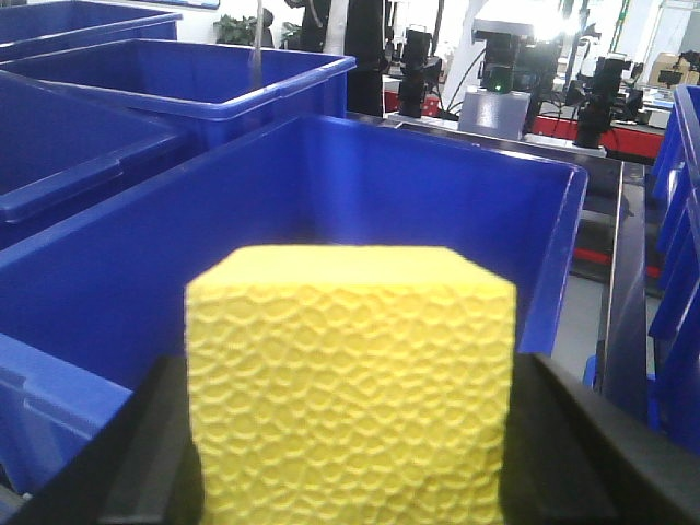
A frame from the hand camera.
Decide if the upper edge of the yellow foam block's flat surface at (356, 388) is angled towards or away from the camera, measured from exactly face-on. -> Towards
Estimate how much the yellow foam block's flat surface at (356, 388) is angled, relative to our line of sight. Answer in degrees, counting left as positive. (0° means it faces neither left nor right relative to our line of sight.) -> -5
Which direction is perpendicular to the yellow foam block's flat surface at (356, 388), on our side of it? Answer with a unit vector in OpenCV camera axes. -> x=0.07, y=0.12, z=-0.99
